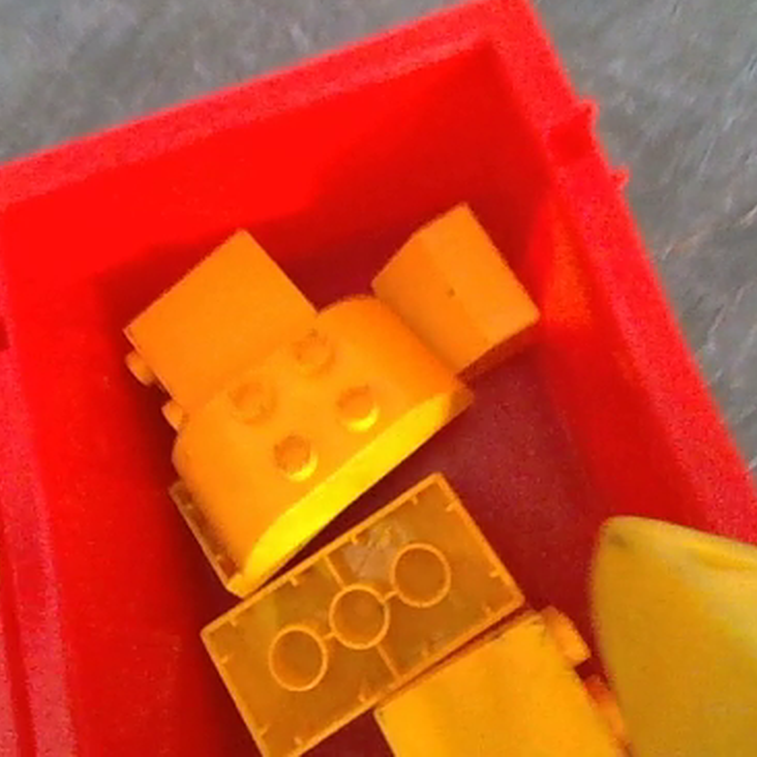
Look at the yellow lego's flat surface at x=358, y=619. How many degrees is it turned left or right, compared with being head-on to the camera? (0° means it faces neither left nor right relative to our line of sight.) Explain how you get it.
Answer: Normal (right, down, forward): x=-0.08, y=-0.11, z=-0.99
Result: left by 6 degrees
